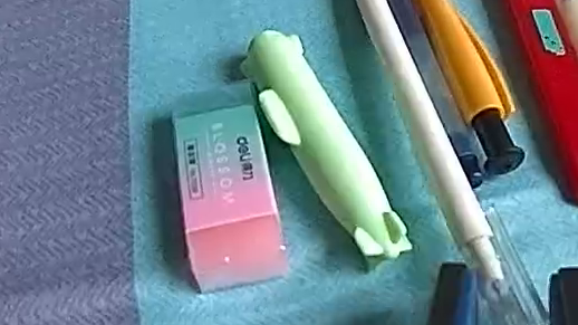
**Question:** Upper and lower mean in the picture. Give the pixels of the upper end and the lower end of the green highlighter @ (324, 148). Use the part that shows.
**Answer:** (256, 35) and (397, 258)

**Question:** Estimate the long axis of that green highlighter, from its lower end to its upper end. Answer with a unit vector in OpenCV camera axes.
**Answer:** [-0.45, -0.74, 0.50]

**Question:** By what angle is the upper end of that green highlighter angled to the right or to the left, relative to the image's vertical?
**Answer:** 32° left

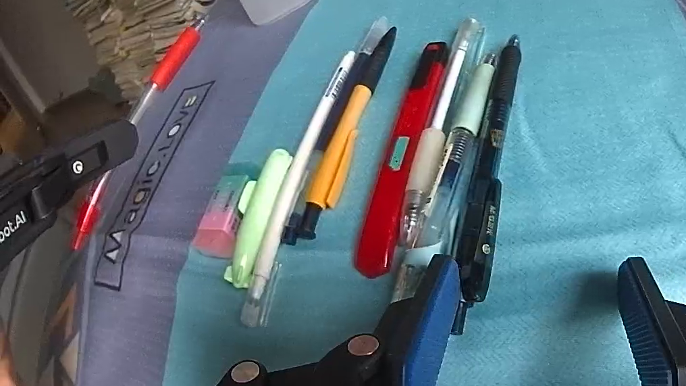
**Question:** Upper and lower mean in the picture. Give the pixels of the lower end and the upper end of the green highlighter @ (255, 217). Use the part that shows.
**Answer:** (235, 288) and (281, 147)

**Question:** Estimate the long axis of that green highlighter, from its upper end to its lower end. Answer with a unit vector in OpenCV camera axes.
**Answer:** [-0.26, 0.86, -0.45]

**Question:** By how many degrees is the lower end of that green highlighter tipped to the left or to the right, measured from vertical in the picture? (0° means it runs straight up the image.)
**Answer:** 18° left

